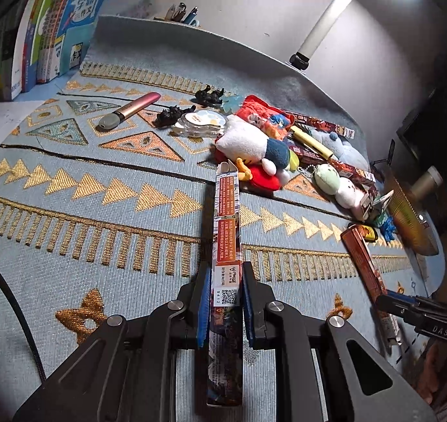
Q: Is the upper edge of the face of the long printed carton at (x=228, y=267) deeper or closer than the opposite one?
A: deeper
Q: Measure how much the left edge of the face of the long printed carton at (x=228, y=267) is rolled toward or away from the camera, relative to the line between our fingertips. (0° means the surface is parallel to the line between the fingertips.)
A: away by 7 degrees
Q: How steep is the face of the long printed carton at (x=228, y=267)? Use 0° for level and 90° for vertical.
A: 28 degrees
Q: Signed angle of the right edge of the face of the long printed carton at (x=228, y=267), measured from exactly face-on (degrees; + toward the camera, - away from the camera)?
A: 5
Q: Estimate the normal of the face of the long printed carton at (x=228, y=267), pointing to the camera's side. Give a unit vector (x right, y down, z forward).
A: x=-0.11, y=-0.60, z=-0.80
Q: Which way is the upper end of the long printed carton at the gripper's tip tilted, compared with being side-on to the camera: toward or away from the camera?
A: away
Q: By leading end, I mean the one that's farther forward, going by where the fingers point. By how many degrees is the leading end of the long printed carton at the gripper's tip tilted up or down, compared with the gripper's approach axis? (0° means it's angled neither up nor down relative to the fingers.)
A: up by 39 degrees
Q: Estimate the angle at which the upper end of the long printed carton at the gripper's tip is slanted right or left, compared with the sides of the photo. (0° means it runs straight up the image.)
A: right by 1 degree
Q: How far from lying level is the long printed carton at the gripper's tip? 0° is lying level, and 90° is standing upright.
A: 1 degree
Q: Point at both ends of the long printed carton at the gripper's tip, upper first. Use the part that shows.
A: (x=227, y=161) and (x=223, y=406)
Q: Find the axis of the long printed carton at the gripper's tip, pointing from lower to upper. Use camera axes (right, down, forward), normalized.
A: x=0.02, y=-0.79, z=0.61
